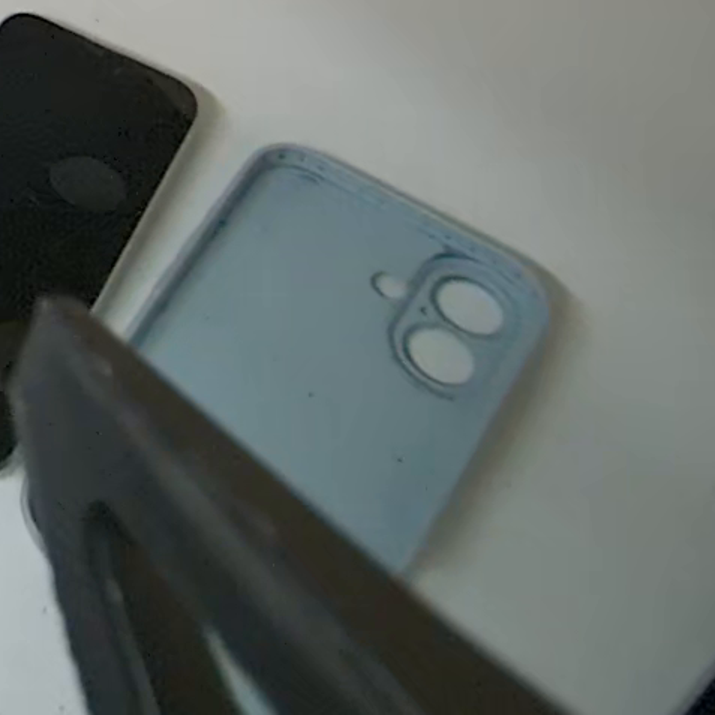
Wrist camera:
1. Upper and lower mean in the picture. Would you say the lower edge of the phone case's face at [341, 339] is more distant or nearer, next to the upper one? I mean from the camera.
Nearer.
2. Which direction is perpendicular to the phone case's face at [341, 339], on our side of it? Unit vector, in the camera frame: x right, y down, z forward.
(0.15, -0.41, -0.90)
